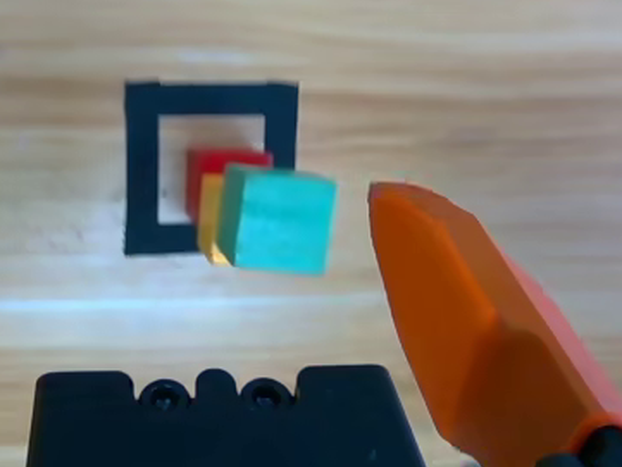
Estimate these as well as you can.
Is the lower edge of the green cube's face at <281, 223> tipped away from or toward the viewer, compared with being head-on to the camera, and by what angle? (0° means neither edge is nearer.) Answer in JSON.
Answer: {"direction": "away", "degrees": 11}
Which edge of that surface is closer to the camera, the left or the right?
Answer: Left.
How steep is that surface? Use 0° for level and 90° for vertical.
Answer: 5 degrees.
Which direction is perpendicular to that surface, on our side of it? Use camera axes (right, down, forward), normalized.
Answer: [0.39, 0.20, -0.90]
